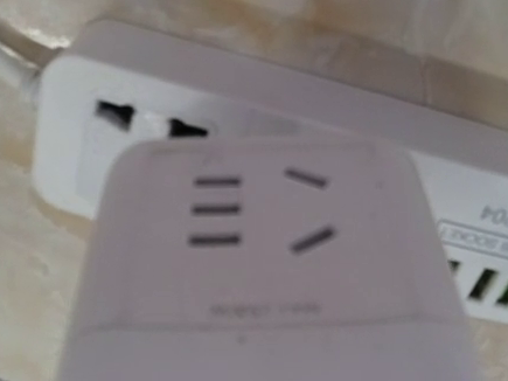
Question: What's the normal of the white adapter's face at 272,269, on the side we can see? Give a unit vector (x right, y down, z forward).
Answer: x=0.03, y=-0.76, z=-0.65

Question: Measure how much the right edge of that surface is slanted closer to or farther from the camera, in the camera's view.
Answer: 4° farther

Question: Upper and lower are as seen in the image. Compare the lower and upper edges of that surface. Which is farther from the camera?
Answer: upper

